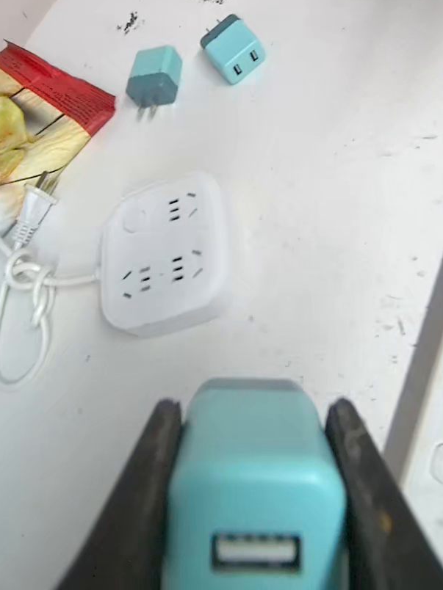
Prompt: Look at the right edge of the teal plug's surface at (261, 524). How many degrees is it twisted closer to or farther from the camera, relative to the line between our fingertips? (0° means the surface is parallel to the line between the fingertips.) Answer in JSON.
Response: {"direction": "none", "degrees": 0}

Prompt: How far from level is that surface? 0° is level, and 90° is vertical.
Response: 39°

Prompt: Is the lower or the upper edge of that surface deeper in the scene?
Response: lower

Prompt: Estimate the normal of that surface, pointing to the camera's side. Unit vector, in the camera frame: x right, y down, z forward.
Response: x=-0.05, y=0.31, z=-0.95

